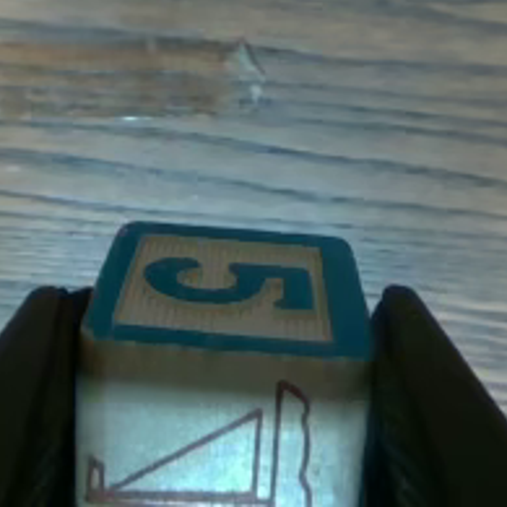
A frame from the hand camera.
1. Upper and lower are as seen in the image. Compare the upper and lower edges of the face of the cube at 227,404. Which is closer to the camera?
upper
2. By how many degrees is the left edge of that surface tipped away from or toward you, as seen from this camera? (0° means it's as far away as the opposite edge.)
2 degrees away
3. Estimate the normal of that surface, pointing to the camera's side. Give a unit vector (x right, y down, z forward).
[0.01, 0.36, -0.93]
